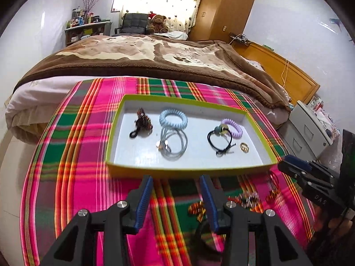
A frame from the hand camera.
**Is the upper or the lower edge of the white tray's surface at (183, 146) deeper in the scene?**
Upper.

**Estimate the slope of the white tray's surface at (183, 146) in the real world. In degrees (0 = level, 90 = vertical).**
1 degree.

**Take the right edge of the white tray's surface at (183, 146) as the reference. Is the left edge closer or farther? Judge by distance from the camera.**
Closer.

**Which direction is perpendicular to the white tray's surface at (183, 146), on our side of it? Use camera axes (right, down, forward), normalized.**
x=0.23, y=-0.68, z=-0.70

